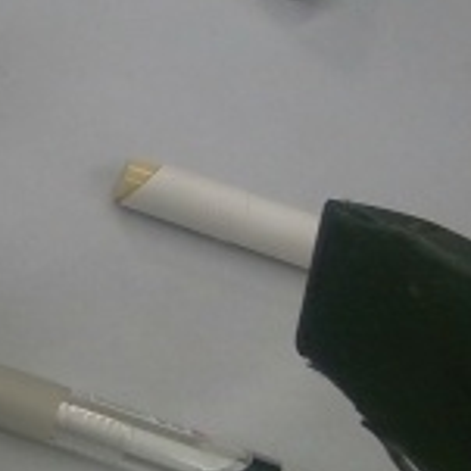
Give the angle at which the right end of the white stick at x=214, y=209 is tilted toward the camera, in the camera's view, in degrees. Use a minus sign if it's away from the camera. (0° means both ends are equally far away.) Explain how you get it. Ends: right x=317, y=244; left x=121, y=178
Axis, left to right (right, down, forward): (0.89, 0.33, 0.31)
Result: -16
